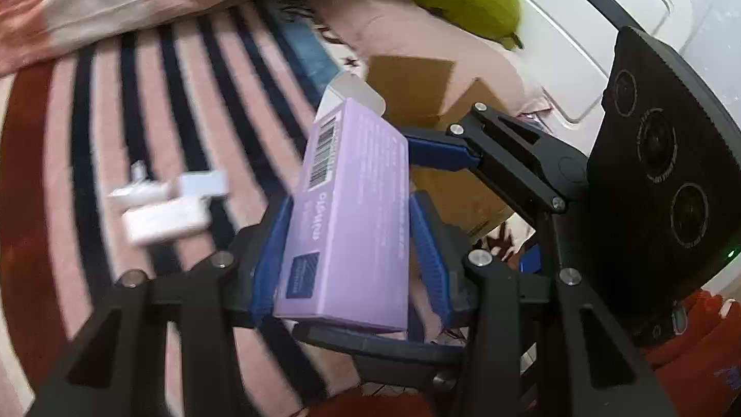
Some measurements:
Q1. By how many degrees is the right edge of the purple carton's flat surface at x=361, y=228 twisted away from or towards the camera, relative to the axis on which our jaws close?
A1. away from the camera by 33 degrees

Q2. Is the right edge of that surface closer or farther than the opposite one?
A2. farther

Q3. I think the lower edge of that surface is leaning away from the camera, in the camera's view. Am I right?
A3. nope

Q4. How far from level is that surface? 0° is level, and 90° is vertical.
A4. 11 degrees

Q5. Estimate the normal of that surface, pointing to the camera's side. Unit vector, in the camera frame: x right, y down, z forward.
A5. (0.60, -0.38, -0.70)

